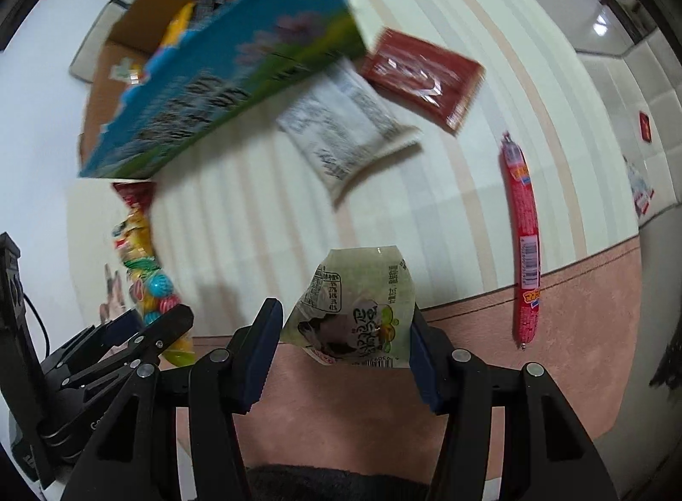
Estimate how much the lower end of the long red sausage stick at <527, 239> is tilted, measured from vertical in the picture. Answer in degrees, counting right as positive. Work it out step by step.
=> Ends: lower <525, 348>; upper <508, 132>
Result: 5
